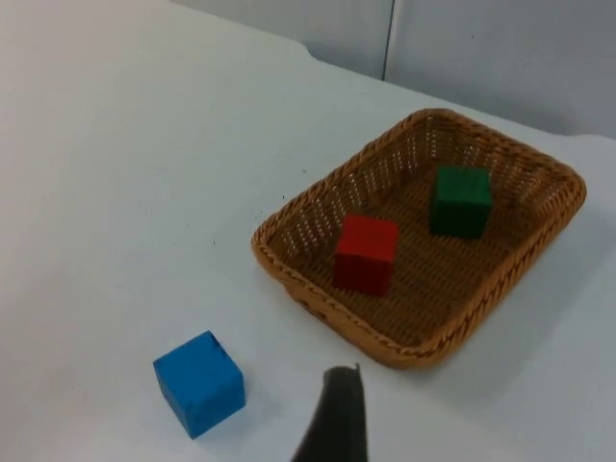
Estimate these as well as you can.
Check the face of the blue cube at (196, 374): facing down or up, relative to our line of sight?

Up

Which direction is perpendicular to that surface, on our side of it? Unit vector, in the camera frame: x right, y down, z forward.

[0.04, -0.68, -0.73]

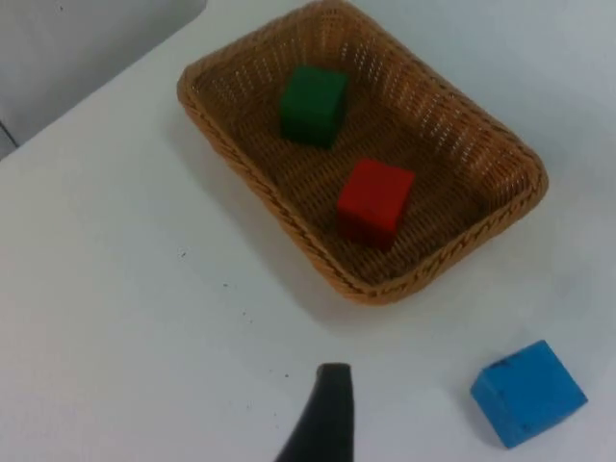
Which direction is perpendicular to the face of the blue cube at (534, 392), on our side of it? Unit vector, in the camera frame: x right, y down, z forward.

[-0.08, -0.52, -0.85]

